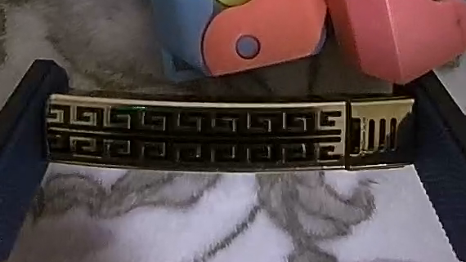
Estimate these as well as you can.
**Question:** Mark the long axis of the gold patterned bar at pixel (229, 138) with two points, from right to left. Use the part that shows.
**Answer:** (414, 132) and (45, 125)

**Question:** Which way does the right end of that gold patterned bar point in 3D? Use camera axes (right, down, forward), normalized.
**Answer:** (1.00, 0.02, 0.05)

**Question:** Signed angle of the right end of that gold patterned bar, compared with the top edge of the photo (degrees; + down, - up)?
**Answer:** 1

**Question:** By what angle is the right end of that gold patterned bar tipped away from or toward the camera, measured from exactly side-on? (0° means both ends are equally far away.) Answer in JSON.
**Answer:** {"direction": "away", "degrees": 3}

